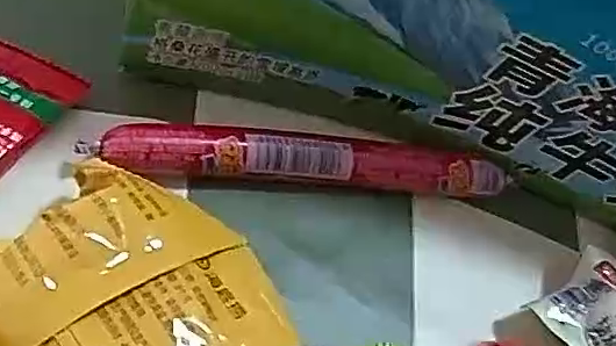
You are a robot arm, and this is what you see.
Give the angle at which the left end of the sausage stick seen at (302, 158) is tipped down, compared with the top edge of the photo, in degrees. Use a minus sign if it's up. -5
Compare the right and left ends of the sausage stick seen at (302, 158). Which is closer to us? The left end
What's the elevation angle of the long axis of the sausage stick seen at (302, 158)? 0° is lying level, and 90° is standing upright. 0 degrees
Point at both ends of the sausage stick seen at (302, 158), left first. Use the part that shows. (93, 152) and (507, 190)
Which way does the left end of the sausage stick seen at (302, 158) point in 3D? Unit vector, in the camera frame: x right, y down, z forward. (-0.93, -0.06, -0.37)
